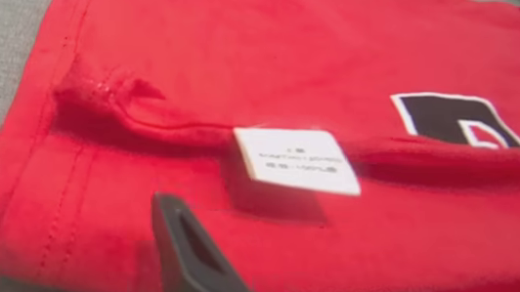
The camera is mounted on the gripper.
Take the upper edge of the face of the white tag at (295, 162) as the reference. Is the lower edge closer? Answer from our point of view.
Yep
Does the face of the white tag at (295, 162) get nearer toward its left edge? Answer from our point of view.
Yep
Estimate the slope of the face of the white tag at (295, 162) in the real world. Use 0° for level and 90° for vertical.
12°
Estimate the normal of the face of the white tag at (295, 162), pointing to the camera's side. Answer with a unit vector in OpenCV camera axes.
[0.21, -0.81, -0.54]
